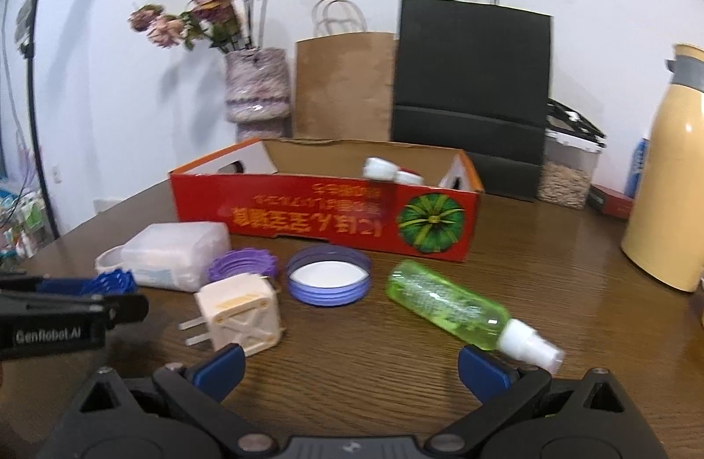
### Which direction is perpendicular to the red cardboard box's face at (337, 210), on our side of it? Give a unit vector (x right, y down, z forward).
x=-0.23, y=0.45, z=-0.86

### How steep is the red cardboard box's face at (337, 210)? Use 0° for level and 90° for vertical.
87 degrees

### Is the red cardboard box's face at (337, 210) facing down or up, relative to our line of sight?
Down

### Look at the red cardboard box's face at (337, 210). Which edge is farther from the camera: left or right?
The left edge

